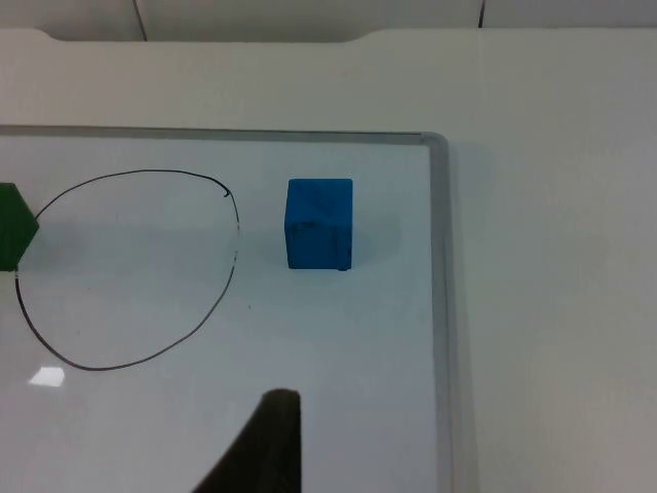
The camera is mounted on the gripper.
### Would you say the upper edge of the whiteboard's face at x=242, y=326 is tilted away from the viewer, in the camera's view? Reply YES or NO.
YES

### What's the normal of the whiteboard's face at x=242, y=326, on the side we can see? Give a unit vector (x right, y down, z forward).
[-0.04, -0.67, -0.74]

